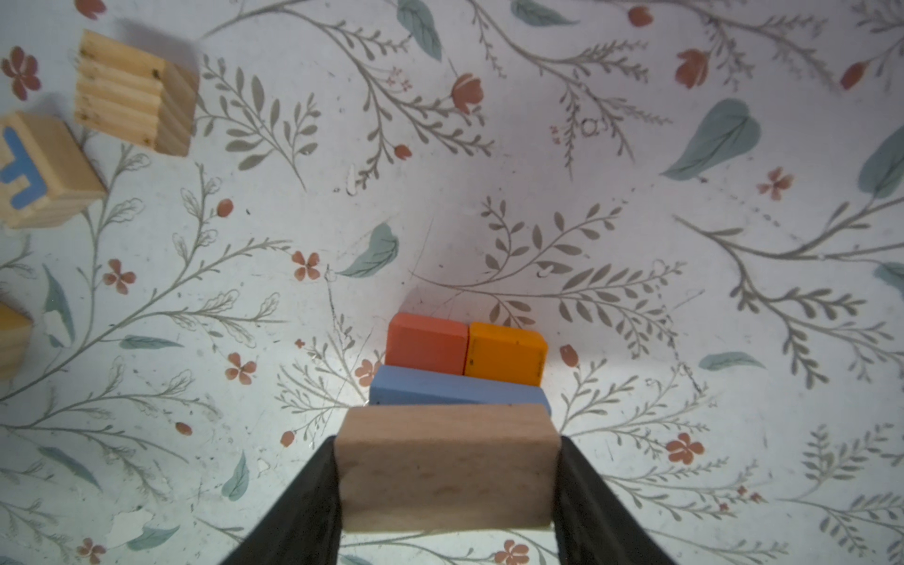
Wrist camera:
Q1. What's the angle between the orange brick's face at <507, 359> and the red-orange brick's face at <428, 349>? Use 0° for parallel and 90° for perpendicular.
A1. 1 degree

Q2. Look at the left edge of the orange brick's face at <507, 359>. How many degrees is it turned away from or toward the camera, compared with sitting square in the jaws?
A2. away by 4 degrees

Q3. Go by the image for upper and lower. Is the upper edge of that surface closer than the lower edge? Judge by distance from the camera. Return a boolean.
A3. true

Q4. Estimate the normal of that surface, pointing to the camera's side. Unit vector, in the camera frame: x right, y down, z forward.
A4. x=-0.05, y=0.15, z=-0.99

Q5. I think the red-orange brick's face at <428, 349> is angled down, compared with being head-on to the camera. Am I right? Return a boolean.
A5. true

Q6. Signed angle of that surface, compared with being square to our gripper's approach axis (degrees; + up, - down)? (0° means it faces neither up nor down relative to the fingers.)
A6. 19

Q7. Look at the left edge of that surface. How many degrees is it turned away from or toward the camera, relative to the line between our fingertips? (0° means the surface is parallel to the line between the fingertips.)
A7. away by 2 degrees

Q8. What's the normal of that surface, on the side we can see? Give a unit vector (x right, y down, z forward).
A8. x=-0.02, y=0.15, z=-0.99

